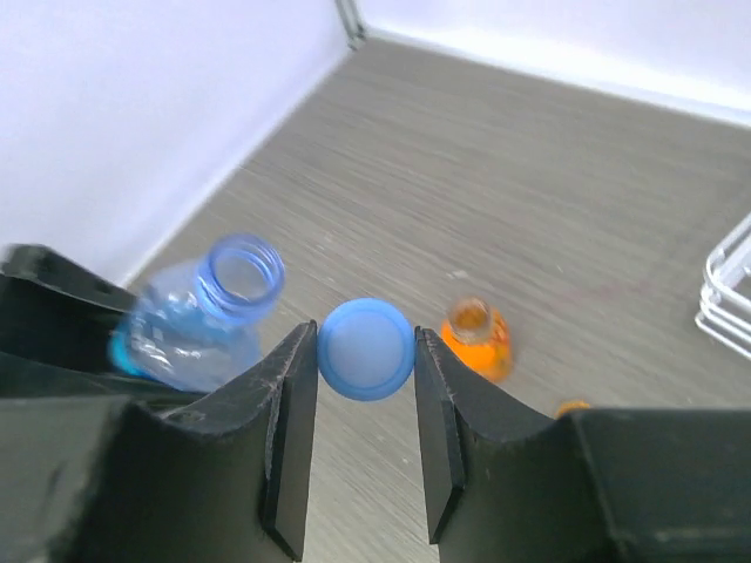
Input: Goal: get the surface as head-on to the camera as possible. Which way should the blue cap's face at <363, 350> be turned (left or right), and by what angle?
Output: 0°
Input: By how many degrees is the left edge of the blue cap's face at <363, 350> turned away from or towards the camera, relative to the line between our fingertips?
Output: towards the camera by 2°
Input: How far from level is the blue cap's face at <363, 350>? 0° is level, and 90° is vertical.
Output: 27°
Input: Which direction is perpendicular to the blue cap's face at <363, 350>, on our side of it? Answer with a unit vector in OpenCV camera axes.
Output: [0.03, -0.16, -0.99]
